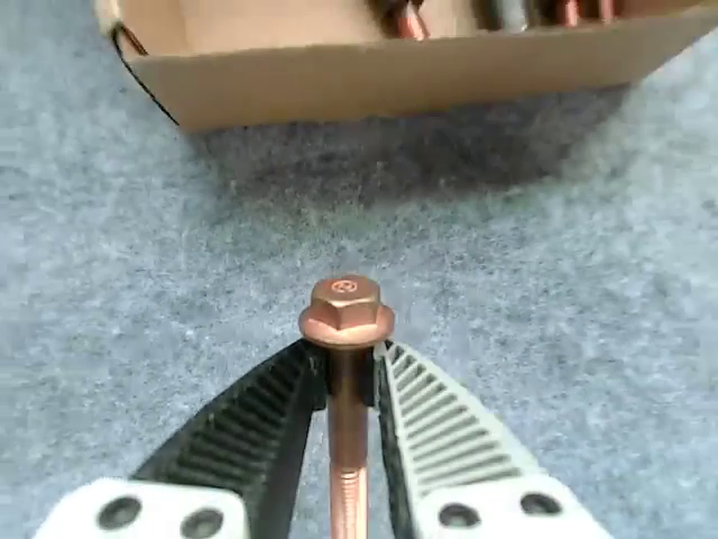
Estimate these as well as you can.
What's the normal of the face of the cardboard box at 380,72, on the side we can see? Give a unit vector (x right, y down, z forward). (0.11, 0.99, 0.00)
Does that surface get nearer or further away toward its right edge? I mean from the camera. Further away.
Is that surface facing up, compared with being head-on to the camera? No.
